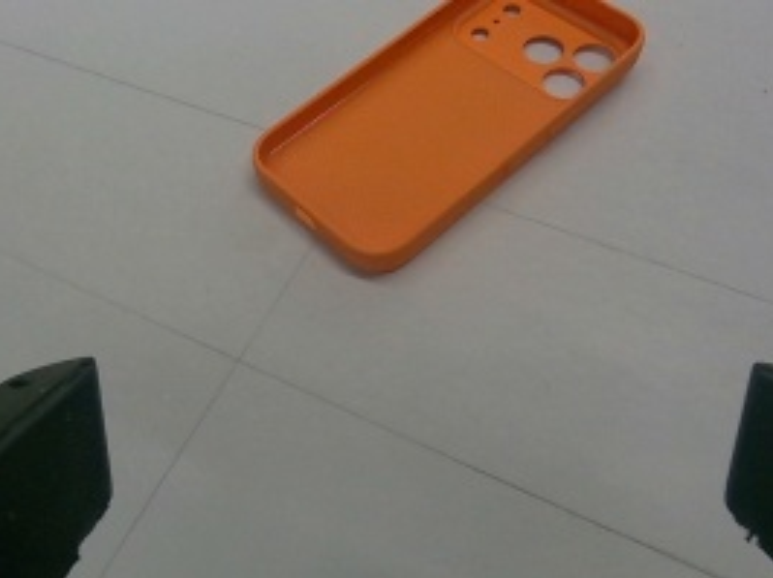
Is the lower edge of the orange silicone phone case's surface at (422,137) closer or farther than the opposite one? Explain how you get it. Normal (right, down, forward): x=-0.02, y=-0.52, z=-0.86
Result: Closer
